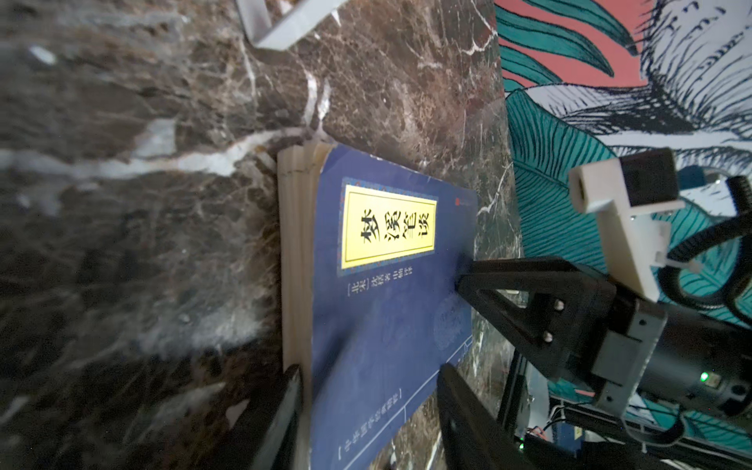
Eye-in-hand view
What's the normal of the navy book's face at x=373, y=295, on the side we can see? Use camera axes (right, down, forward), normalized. x=0.80, y=0.05, z=-0.60
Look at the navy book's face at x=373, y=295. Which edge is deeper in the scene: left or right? right
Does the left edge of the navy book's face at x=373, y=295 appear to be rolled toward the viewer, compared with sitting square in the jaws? yes
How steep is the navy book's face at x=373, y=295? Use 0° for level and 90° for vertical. 4 degrees
